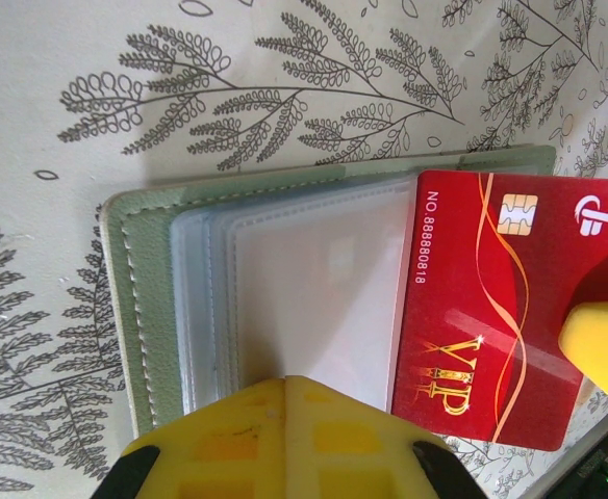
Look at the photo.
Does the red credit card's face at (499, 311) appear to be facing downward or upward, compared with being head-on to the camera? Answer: Down.
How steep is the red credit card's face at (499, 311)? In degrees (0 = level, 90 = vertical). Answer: 47 degrees.
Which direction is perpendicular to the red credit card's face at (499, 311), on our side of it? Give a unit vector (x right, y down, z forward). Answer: x=-0.17, y=0.27, z=-0.95
